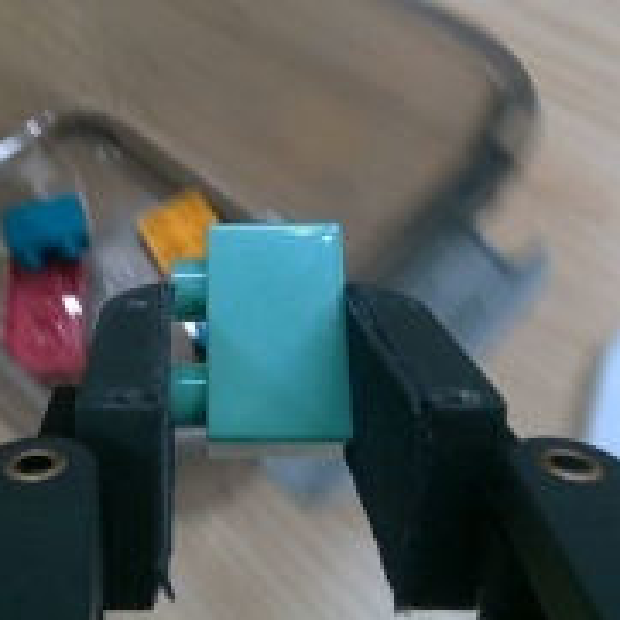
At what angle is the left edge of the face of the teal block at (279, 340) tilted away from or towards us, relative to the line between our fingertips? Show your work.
Normal (right, down, forward): (0.12, -0.36, -0.93)
Line between the fingertips: (0.99, 0.00, 0.16)
Result: Away by 2 degrees.
